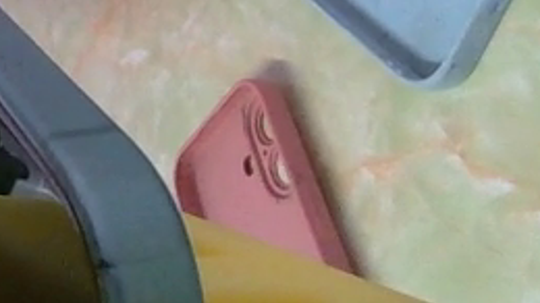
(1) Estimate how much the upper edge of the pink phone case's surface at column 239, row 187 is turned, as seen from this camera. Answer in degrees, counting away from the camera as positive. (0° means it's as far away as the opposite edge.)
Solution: 6
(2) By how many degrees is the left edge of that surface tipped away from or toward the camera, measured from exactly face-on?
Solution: 55° away from the camera
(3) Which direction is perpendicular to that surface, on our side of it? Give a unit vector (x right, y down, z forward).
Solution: [-0.80, -0.07, -0.60]
